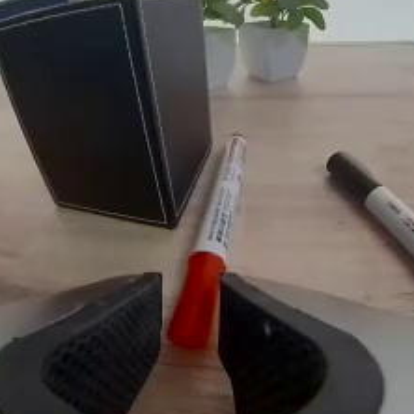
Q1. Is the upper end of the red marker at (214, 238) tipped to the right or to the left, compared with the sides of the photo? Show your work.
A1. Ends: upper (239, 135); lower (184, 347)
Result: Right.

